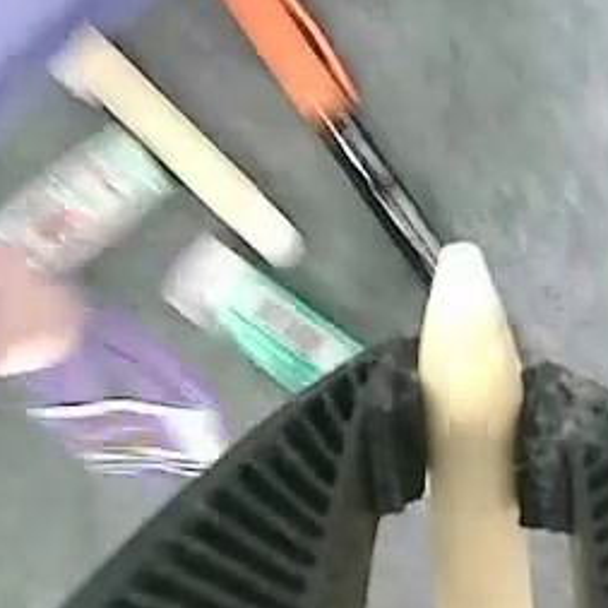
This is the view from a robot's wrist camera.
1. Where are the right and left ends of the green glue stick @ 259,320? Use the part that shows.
343,376 and 174,262
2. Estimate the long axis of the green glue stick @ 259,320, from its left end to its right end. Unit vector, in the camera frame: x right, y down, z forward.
x=0.81, y=0.57, z=-0.12
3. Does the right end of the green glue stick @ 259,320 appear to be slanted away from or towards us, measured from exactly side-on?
Towards
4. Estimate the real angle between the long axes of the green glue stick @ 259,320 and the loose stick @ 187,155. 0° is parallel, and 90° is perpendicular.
12 deg
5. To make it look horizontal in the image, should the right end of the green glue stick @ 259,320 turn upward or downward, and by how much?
Turn it 34 deg up
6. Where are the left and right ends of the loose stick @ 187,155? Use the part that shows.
67,41 and 297,259
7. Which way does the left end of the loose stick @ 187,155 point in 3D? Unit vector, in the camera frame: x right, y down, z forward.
x=-0.72, y=-0.70, z=-0.01
